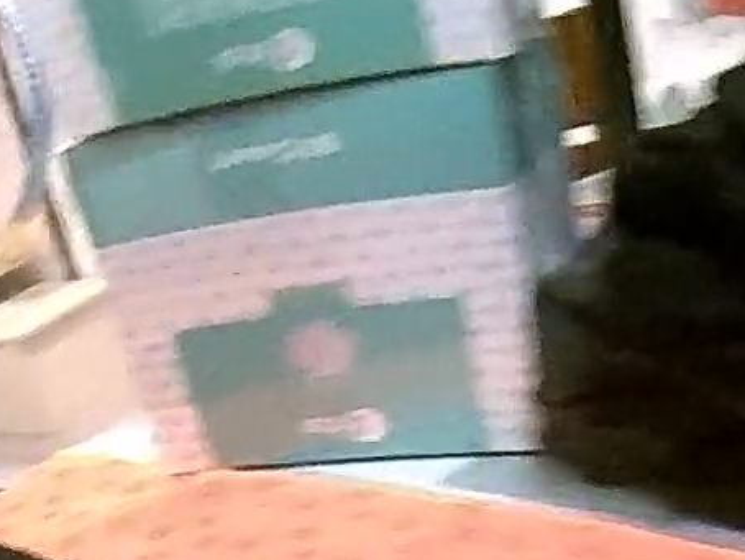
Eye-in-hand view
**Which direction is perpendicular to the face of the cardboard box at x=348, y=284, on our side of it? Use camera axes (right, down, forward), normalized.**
(-0.26, 0.31, -0.91)

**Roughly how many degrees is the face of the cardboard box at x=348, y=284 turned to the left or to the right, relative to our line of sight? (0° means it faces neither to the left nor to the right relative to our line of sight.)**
left by 17 degrees

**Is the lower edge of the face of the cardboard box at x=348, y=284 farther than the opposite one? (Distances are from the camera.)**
yes

